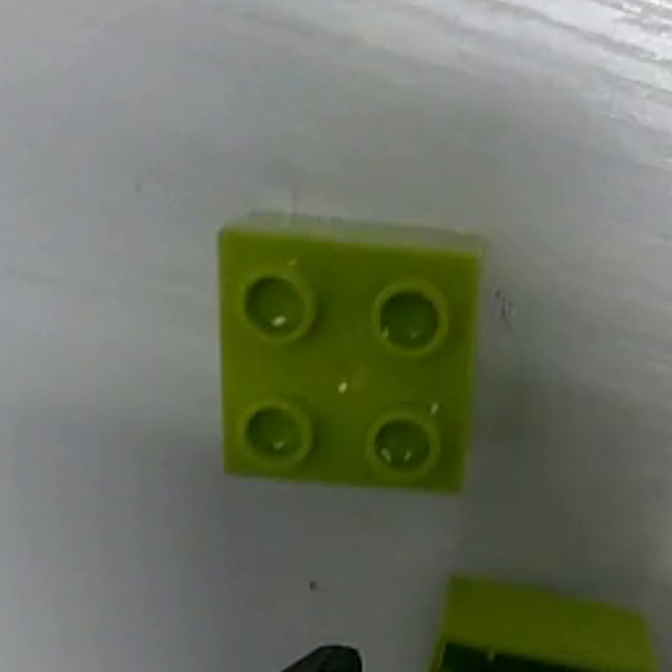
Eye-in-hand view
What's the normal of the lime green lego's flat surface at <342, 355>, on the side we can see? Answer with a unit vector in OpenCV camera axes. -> [-0.17, 0.20, -0.96]
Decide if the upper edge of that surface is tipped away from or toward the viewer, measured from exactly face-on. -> toward
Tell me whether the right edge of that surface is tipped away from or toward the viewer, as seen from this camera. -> toward
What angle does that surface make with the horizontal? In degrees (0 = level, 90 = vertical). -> 1°
